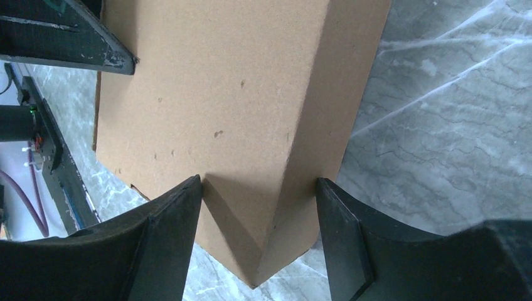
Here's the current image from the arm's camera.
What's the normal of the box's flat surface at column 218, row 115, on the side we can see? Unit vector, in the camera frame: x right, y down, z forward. (-0.60, 0.05, -0.80)
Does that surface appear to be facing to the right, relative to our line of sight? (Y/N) N
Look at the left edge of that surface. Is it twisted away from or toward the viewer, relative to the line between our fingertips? away
